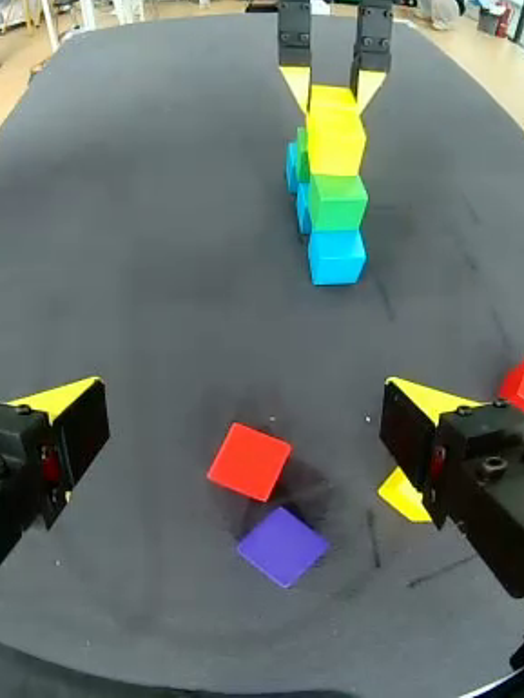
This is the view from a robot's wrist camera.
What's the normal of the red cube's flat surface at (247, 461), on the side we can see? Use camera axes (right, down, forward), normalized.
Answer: [0.03, -0.40, -0.91]
